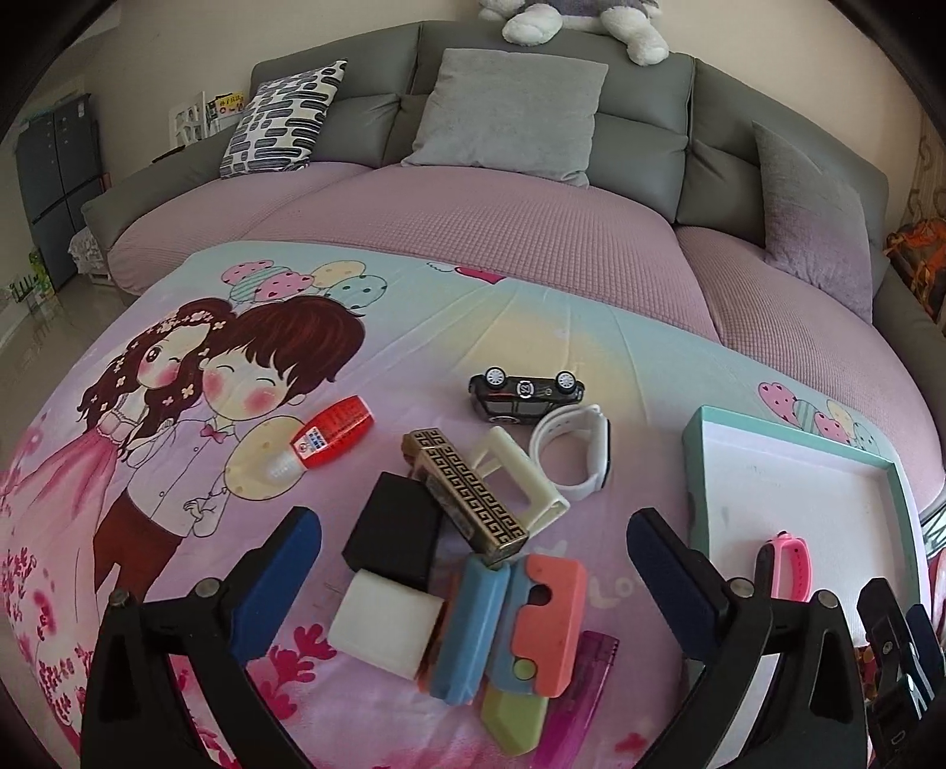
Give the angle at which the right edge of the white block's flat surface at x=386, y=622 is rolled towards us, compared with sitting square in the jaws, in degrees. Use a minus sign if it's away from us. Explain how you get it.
Normal (right, down, forward): (0.08, -0.68, -0.72)
Line between the fingertips: (1.00, 0.01, 0.02)
Result: -4
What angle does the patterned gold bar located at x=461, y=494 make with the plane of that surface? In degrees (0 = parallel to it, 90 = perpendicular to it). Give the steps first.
Ends: lower x=512, y=557; upper x=411, y=429
Axis, upper to lower (right, down, forward): (0.56, 0.53, -0.64)
Other normal: (0.08, -0.68, -0.72)
Result: 9 degrees.
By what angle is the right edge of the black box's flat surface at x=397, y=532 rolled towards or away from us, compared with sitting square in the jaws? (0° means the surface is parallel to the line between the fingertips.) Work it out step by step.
Normal (right, down, forward): (0.11, -0.75, -0.65)
Line between the fingertips: (1.00, 0.01, 0.02)
Result: Away by 5 degrees.
